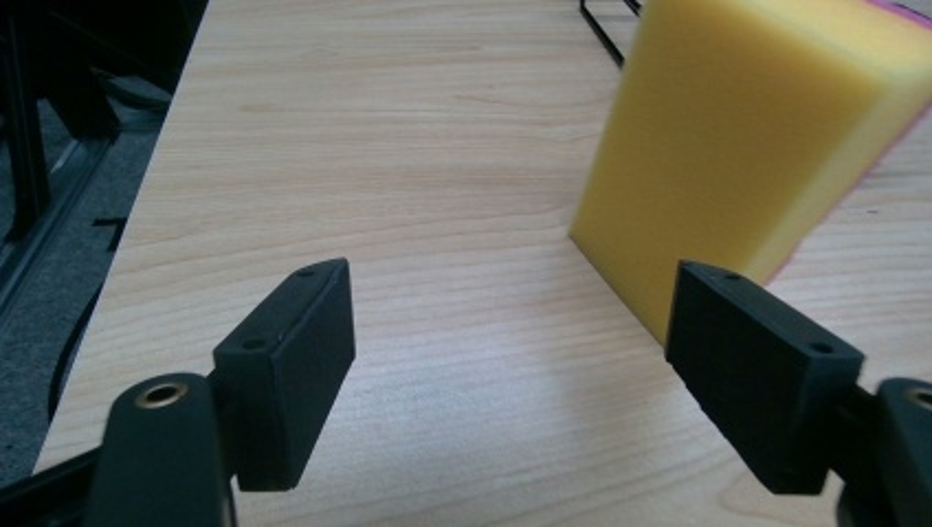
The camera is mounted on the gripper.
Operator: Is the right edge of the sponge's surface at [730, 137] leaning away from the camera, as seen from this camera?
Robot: nope
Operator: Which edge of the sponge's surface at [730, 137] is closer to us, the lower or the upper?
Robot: upper
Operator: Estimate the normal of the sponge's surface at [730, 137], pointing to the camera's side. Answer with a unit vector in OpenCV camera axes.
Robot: [-0.88, 0.33, -0.36]
